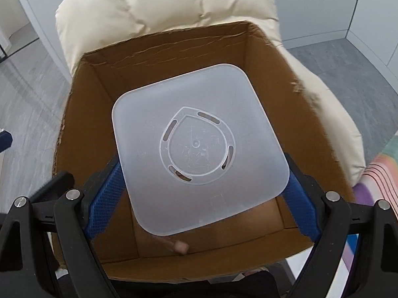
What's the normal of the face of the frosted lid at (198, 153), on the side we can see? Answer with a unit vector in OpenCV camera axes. [-0.03, -0.15, -0.99]
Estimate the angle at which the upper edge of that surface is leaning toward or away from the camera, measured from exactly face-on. Away from the camera by 7 degrees
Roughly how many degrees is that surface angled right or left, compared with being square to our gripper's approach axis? Left by 2 degrees
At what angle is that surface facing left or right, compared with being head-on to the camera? Left by 2 degrees
